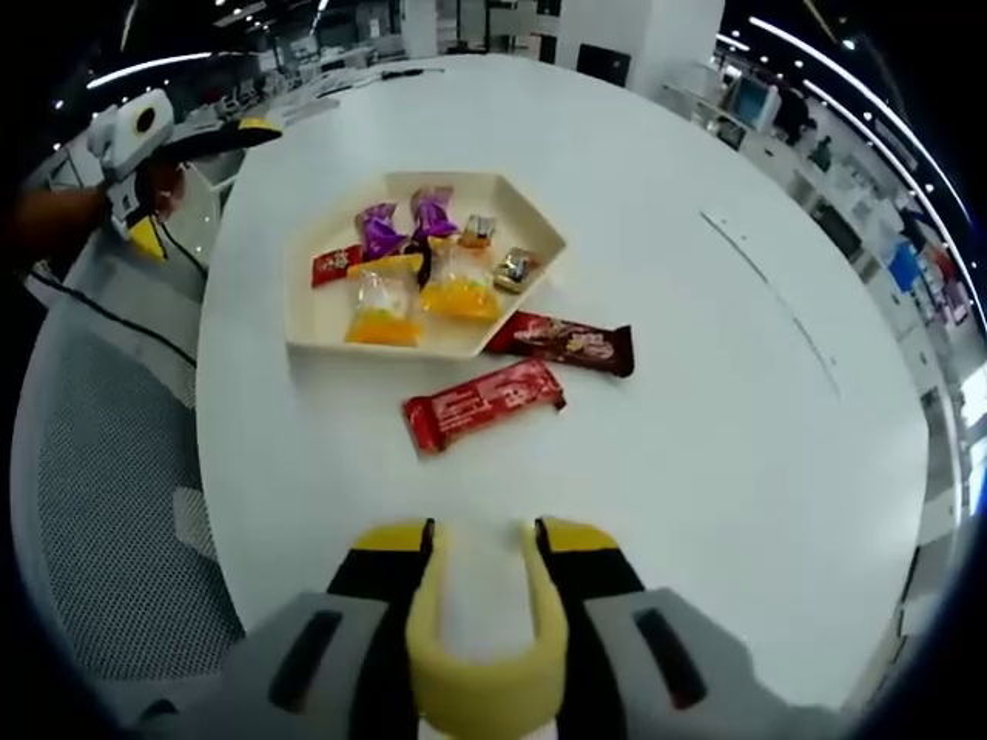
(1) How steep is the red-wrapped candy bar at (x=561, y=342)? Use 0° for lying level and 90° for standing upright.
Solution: 0°
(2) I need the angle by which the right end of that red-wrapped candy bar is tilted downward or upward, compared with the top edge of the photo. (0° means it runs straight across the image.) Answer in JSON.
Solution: {"direction": "down", "degrees": 9}
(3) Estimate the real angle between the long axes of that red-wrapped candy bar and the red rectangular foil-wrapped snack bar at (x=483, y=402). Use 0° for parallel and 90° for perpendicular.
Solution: 34°
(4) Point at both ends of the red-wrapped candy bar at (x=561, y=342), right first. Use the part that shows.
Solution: (x=635, y=355) and (x=487, y=330)
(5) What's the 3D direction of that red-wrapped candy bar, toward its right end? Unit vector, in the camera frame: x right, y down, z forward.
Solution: x=0.99, y=0.15, z=-0.03
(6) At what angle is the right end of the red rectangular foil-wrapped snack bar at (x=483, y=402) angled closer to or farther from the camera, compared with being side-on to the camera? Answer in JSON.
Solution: {"direction": "farther", "degrees": 10}
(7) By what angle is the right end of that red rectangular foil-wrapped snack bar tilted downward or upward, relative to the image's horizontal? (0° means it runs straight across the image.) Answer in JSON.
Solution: {"direction": "up", "degrees": 23}
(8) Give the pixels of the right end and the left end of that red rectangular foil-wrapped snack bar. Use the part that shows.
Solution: (x=554, y=370) and (x=411, y=433)
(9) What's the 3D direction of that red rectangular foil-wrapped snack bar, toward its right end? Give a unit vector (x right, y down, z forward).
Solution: x=0.90, y=-0.38, z=0.22
